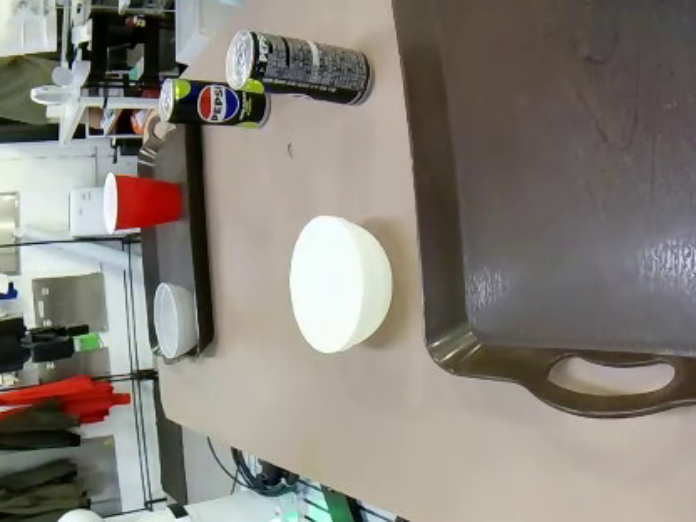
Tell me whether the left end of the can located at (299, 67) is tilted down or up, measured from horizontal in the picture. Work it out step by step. Ends: left (227, 54); right (371, 83)
Result: Up
